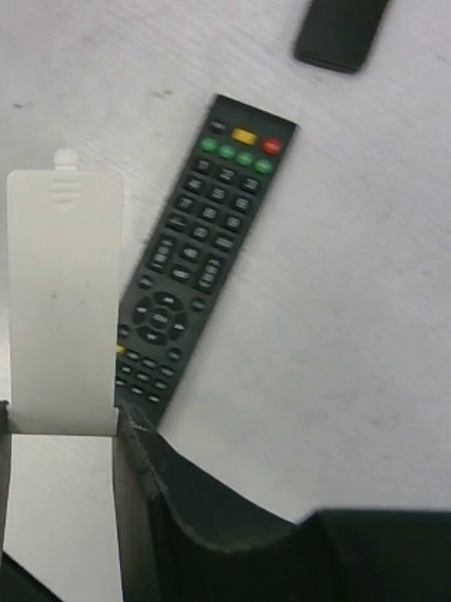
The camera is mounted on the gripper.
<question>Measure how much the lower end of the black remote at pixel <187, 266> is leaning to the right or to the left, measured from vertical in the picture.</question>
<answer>to the left by 23°</answer>
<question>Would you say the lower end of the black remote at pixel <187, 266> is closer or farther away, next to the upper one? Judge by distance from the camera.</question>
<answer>closer</answer>
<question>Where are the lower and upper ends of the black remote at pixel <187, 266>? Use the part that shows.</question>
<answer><126, 410> and <254, 107></answer>
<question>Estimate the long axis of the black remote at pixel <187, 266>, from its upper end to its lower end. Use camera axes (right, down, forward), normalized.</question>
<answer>(-0.38, 0.92, -0.12)</answer>
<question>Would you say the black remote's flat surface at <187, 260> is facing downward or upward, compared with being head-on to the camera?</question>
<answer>upward</answer>
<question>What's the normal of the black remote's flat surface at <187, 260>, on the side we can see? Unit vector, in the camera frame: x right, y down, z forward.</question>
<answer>(0.08, -0.11, -0.99)</answer>
